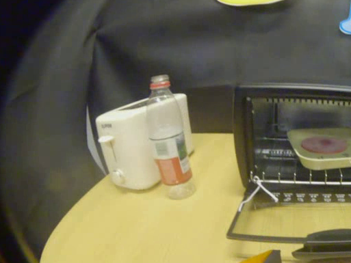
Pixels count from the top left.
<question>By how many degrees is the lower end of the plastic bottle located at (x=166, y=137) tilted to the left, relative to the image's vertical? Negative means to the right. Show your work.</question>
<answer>Ends: lower (x=183, y=198); upper (x=160, y=75)
Result: -11</answer>
